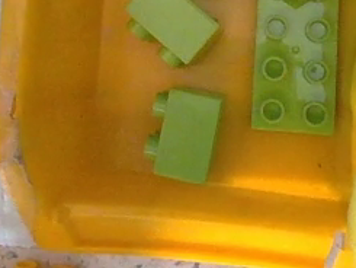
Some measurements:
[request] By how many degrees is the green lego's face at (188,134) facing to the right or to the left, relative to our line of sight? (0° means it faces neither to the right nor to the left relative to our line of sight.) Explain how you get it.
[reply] Normal (right, down, forward): x=-0.11, y=0.11, z=-0.99
Result: Left by 5 deg.
